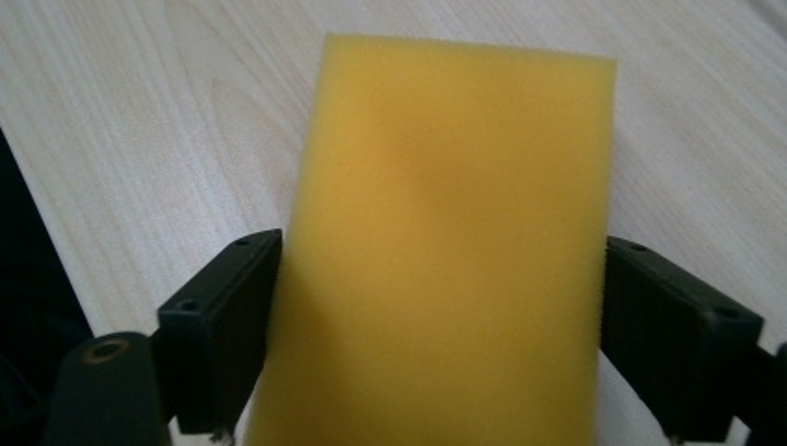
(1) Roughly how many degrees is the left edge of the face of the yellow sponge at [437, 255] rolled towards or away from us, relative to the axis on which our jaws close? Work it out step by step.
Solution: Normal (right, down, forward): [-0.07, -0.18, -0.98]
Line between the fingertips: [1.00, 0.01, 0.01]
Result: away by 4 degrees
